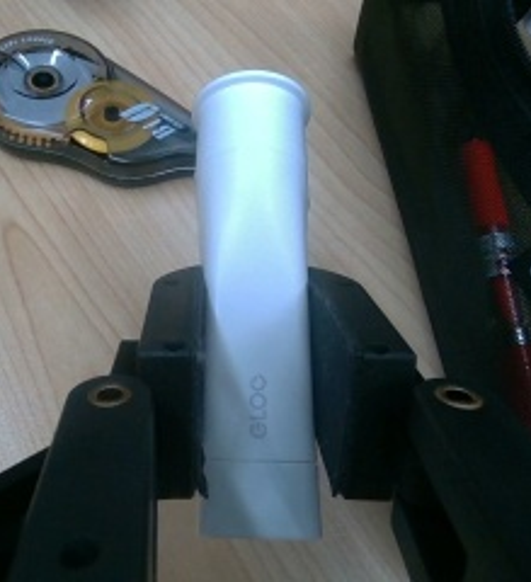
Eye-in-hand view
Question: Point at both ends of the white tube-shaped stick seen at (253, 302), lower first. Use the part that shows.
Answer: (264, 538) and (242, 71)

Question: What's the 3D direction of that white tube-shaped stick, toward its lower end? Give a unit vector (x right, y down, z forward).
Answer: x=0.05, y=0.97, z=-0.25

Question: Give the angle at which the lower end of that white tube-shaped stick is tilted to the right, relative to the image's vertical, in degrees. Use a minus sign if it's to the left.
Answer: 3

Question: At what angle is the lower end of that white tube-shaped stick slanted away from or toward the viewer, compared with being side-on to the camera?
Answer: 16 deg toward

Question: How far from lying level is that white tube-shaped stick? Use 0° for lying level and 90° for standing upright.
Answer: 13 deg

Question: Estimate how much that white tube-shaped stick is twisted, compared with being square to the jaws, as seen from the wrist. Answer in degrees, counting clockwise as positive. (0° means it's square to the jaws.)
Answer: -2

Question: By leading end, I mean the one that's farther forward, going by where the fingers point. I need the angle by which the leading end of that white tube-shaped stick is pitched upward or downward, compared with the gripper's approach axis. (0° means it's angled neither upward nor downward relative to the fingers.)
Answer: 58 deg up

